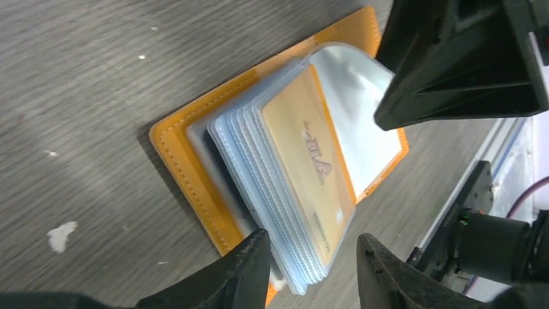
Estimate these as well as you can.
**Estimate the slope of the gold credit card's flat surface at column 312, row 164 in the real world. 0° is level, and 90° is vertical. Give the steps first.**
Normal (right, down, forward): x=0.81, y=-0.10, z=-0.58
Up: x=0.64, y=0.07, z=-0.77
Result: 18 degrees

